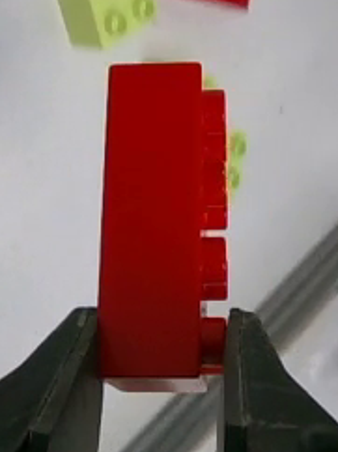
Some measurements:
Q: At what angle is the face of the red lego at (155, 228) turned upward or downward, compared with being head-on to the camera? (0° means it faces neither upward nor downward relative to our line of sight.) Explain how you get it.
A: Normal (right, down, forward): (-0.08, -0.26, -0.96)
Result: Up by 15 degrees
